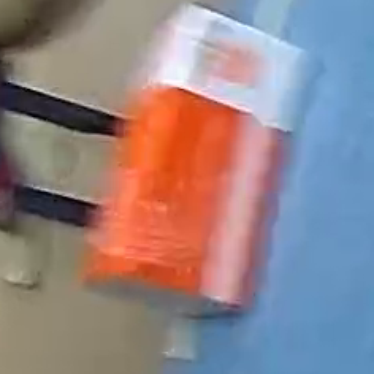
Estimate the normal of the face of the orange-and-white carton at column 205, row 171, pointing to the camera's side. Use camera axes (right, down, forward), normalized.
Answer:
x=0.29, y=-0.13, z=-0.95
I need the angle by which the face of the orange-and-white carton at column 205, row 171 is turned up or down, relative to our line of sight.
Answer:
9 deg up.
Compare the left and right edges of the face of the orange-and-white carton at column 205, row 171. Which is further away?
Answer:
Right.
